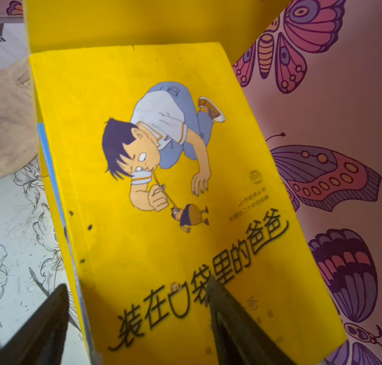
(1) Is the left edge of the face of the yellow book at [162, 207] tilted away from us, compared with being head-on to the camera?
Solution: no
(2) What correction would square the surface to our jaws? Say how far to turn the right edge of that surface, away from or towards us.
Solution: turn it towards us by 14 degrees
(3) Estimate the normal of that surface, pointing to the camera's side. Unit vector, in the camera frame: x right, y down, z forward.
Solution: (0.47, -0.24, -0.85)
